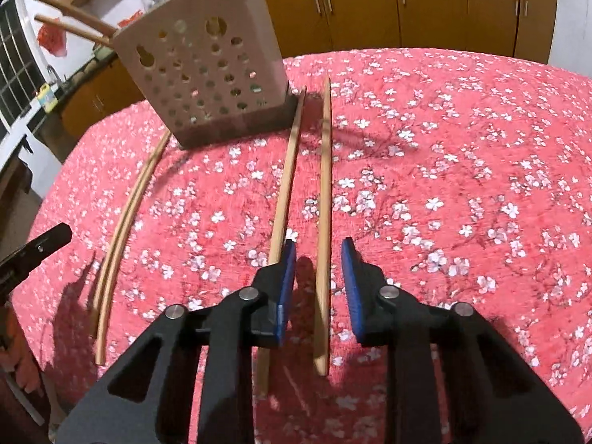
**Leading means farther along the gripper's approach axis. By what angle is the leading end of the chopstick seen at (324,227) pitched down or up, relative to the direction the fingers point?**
37 degrees up

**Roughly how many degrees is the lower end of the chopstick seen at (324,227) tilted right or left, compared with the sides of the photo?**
2 degrees left

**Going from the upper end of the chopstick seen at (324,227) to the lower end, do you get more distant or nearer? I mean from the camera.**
nearer

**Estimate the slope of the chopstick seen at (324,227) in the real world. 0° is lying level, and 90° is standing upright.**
0 degrees

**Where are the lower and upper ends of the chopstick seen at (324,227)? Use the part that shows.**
(320,375) and (328,76)

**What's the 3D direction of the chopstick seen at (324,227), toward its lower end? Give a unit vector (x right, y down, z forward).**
(-0.09, 0.87, -0.49)

